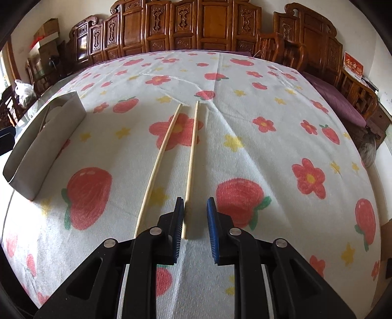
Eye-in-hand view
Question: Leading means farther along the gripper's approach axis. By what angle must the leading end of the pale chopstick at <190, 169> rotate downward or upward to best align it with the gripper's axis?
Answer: turn it 42° down

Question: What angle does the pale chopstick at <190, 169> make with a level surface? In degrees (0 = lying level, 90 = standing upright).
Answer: 1°

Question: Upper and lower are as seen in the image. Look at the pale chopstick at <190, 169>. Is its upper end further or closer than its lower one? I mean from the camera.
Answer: further

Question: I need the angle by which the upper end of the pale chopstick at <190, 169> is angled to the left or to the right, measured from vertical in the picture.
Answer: 6° right

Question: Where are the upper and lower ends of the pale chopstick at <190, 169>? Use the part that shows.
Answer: <198, 100> and <184, 238>

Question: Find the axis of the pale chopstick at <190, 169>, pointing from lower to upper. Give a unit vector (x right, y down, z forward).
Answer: x=0.07, y=-0.81, z=0.58

